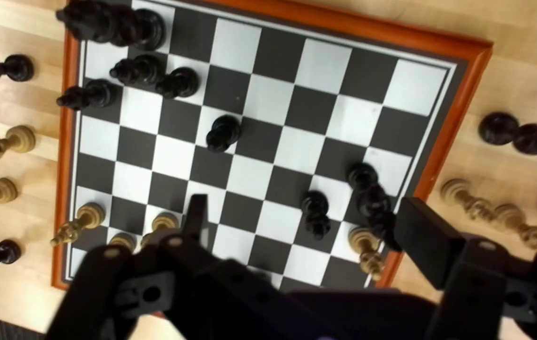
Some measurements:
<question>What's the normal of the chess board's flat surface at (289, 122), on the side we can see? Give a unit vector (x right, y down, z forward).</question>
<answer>x=-0.07, y=0.27, z=-0.96</answer>
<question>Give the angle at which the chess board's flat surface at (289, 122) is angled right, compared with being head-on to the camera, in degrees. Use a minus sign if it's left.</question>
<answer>-1</answer>
